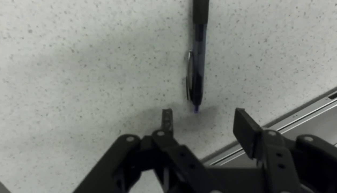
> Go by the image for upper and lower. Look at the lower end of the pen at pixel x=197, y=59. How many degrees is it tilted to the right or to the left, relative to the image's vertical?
To the left by 4 deg
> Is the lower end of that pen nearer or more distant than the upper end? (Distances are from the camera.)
More distant
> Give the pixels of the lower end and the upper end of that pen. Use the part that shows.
x=193, y=112 and x=201, y=0
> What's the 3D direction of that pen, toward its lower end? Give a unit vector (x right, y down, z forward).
x=0.01, y=0.87, z=0.49
